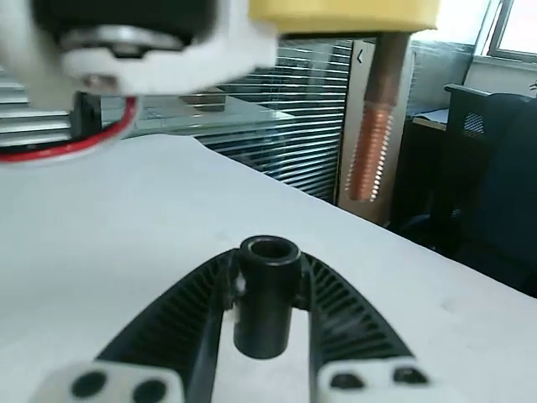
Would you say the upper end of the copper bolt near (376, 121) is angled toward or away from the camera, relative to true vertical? Away
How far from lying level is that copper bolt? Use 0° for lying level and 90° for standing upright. 78 degrees
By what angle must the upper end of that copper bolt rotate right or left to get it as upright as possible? Turn it right by 1 degree
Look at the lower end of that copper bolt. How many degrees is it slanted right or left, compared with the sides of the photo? Left by 12 degrees
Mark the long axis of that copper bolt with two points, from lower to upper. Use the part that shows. (359, 200) and (395, 32)
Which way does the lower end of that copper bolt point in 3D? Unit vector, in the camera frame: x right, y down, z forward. [-0.16, 0.97, 0.21]
